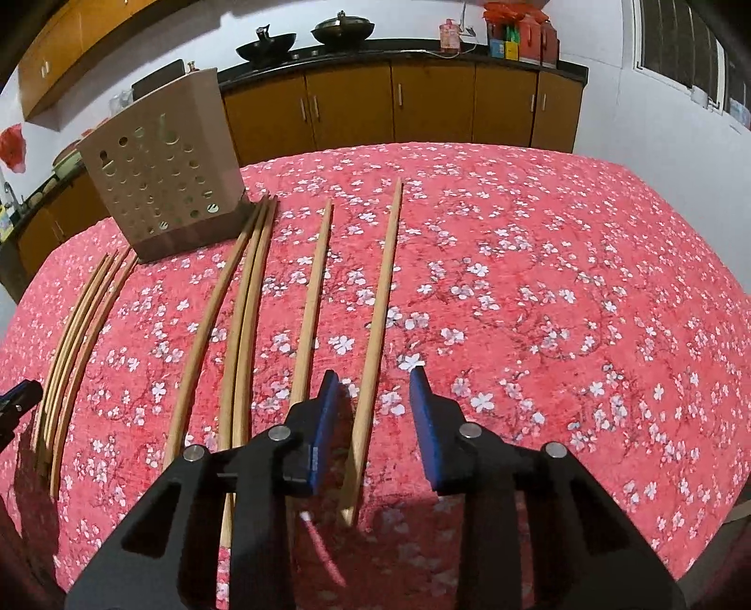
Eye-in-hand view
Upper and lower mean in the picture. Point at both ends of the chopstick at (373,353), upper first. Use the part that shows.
(399,179) and (346,526)
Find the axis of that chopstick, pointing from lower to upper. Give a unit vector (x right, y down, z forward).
[0.13, -0.76, 0.64]
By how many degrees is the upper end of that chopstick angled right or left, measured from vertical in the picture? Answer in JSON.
{"direction": "right", "degrees": 9}
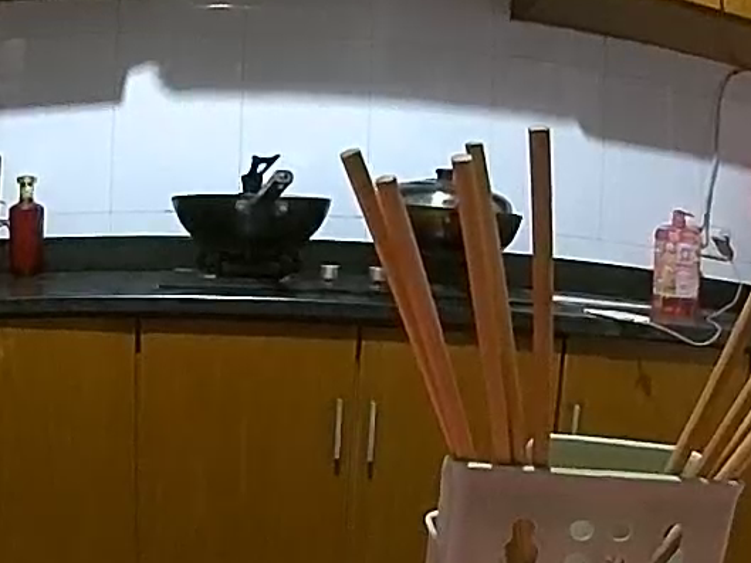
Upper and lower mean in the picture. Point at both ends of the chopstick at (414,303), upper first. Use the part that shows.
(361,146) and (463,461)
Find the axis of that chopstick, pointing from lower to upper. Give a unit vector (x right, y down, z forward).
[-0.29, -0.85, -0.43]
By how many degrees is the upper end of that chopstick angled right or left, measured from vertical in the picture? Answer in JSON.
{"direction": "left", "degrees": 18}
